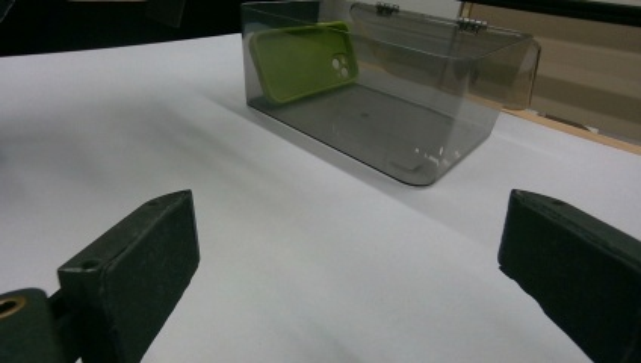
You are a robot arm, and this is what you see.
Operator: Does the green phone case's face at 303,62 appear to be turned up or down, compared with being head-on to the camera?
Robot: Down
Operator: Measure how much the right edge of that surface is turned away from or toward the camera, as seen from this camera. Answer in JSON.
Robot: {"direction": "toward", "degrees": 47}
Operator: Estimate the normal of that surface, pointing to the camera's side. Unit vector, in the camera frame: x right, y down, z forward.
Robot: x=-0.69, y=0.38, z=-0.61
